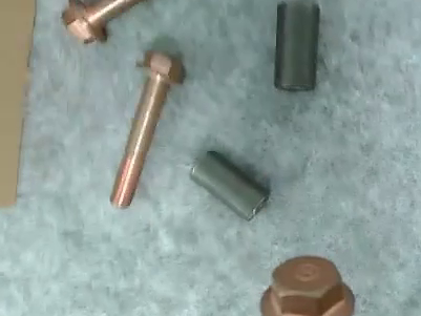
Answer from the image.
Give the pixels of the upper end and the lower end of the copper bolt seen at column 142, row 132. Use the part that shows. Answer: column 169, row 55 and column 117, row 206
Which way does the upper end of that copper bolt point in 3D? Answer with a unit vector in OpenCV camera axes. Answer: x=0.37, y=-0.89, z=-0.25
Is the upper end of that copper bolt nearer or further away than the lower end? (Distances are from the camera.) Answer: nearer
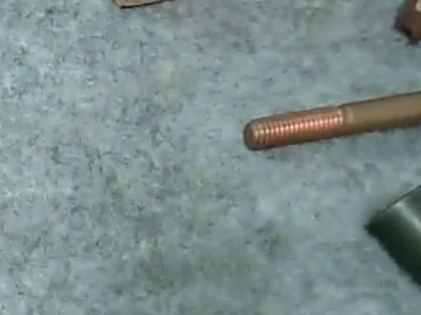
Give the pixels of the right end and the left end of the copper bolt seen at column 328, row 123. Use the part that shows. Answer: column 420, row 107 and column 244, row 138
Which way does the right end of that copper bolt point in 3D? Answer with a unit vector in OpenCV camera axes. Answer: x=0.92, y=-0.13, z=0.36
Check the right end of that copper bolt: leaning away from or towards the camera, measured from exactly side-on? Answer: away
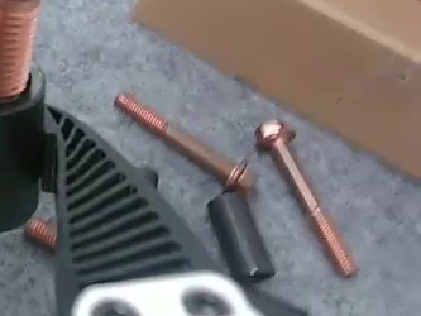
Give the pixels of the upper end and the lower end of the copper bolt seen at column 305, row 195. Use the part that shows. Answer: column 264, row 123 and column 350, row 275
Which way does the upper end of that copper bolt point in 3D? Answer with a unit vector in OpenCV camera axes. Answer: x=-0.40, y=-0.87, z=0.28
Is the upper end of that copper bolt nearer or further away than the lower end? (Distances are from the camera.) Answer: further away
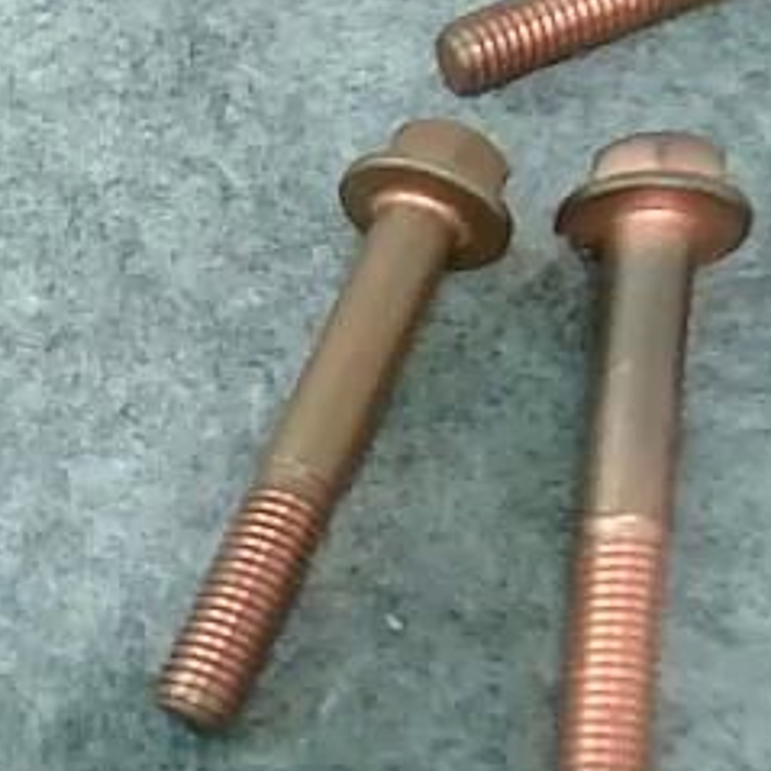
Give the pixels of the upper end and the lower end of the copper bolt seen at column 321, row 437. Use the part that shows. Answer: column 467, row 129 and column 187, row 722
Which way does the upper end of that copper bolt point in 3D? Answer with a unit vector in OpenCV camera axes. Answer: x=0.37, y=-0.83, z=0.43
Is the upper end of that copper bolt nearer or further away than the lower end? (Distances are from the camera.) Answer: further away
